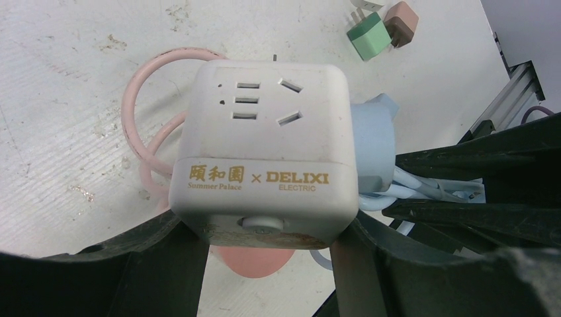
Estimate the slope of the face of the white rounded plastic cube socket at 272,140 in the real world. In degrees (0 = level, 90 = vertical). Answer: 36 degrees
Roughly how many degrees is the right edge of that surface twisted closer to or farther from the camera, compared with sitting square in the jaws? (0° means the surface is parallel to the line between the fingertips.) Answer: farther by 1 degree
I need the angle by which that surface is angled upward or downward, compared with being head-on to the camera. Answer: up by 32 degrees
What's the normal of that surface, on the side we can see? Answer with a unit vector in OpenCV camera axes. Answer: x=0.02, y=-0.48, z=-0.88
